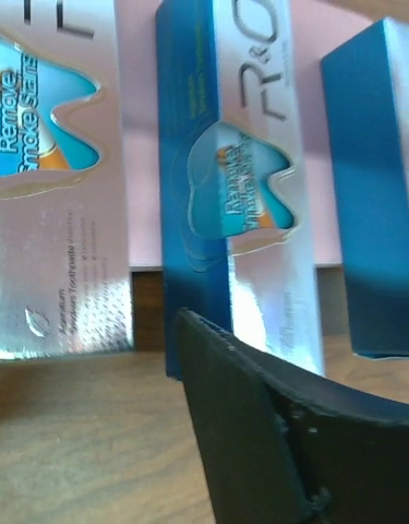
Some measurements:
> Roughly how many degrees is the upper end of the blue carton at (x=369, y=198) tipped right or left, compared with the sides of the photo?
3 deg left
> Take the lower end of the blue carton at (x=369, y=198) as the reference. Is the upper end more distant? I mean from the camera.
yes
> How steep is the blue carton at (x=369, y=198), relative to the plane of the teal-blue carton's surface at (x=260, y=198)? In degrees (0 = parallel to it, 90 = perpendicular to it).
4 deg
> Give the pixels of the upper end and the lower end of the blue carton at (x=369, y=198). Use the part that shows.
(x=359, y=27) and (x=379, y=358)
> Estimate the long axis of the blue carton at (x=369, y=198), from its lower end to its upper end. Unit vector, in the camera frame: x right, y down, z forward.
(-0.01, -0.99, 0.15)
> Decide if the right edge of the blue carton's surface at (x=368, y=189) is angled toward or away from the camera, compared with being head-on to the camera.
toward the camera
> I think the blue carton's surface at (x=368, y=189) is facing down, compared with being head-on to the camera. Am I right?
no
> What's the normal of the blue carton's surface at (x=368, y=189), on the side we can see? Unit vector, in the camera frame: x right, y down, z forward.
(-0.79, -0.09, -0.61)
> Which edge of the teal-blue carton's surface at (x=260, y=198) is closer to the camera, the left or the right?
the left edge
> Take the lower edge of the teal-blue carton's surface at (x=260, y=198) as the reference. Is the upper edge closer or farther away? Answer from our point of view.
farther away
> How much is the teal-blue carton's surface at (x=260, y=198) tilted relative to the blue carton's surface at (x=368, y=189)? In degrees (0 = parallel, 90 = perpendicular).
89 deg
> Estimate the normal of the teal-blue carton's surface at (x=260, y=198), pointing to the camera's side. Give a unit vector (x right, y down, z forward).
(0.61, -0.19, -0.77)
